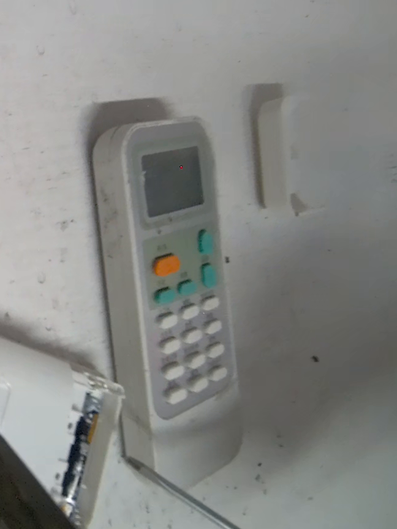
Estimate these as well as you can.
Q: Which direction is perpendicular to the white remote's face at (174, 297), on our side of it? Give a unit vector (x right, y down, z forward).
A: [0.87, 0.07, -0.49]
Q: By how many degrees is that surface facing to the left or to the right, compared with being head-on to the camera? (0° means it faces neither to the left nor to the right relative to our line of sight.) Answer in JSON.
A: {"direction": "right", "degrees": 59}
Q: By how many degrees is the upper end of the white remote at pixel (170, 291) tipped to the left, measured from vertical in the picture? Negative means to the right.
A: 7
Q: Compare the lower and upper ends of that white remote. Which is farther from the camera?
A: lower
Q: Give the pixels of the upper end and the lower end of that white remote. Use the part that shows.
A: (148, 120) and (196, 489)
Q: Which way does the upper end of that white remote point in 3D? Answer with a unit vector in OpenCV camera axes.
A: [-0.07, -0.96, -0.26]
